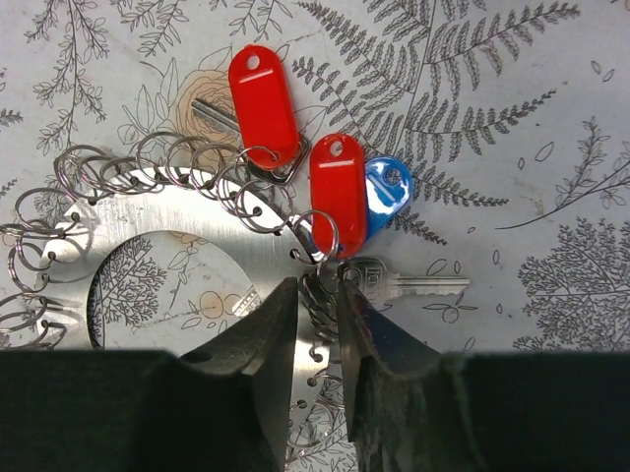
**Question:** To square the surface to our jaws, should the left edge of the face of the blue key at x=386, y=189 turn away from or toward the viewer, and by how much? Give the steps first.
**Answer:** Normal (right, down, forward): (-0.27, 0.06, -0.96)
Line between the fingertips: (1.00, 0.00, -0.02)
Result: Turn it toward the viewer by 15 deg

